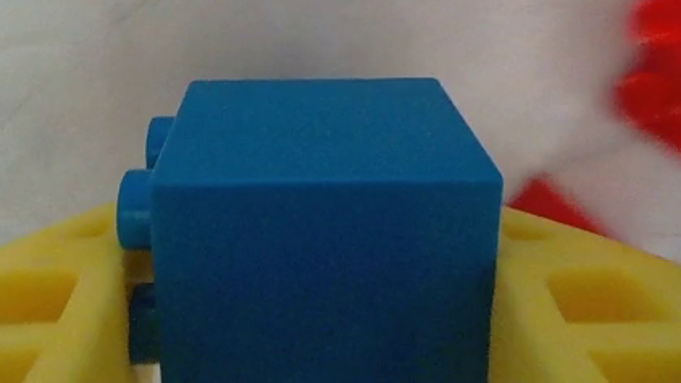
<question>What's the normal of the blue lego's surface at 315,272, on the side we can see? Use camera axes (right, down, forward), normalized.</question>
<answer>x=0.10, y=0.46, z=-0.88</answer>
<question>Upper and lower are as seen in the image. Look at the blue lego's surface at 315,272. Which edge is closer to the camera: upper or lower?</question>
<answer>upper</answer>
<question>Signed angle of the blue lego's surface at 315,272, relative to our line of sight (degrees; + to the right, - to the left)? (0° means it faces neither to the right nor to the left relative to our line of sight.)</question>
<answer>5</answer>
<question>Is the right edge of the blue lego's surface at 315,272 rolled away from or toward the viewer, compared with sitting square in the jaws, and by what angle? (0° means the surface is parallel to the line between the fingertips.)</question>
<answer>3° away</answer>
